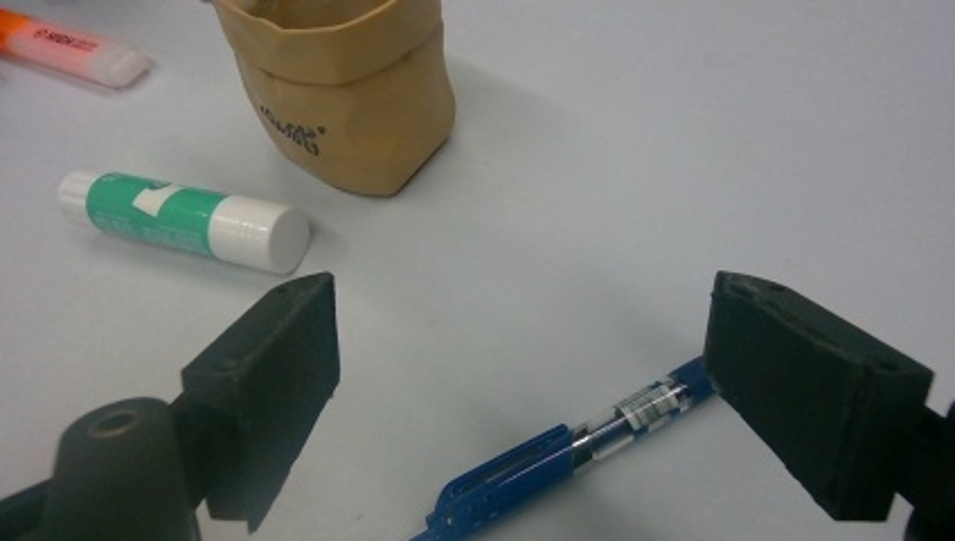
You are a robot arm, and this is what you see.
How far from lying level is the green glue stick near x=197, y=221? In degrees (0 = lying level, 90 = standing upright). 1°
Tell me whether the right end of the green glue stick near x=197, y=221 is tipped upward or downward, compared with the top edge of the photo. down
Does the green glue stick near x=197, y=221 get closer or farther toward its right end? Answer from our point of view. closer
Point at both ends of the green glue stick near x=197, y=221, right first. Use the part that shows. x=308, y=246 and x=59, y=190
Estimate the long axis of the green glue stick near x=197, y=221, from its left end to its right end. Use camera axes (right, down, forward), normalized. (0.96, 0.21, -0.19)
